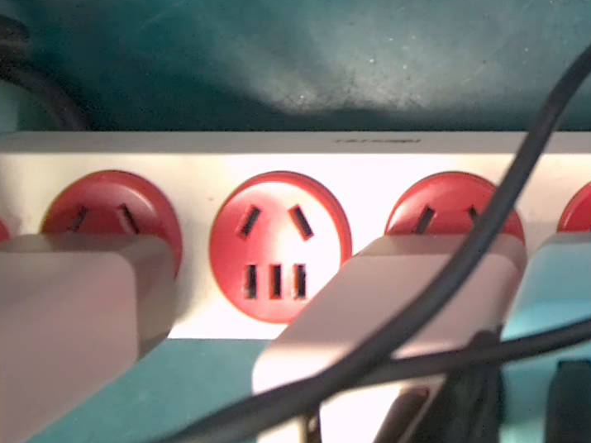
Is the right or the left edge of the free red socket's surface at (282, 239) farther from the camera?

the left edge

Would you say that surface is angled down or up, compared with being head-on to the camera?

down

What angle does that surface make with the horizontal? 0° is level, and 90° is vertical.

5 degrees

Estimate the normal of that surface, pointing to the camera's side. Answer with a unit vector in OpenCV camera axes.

(-0.43, 0.26, -0.86)

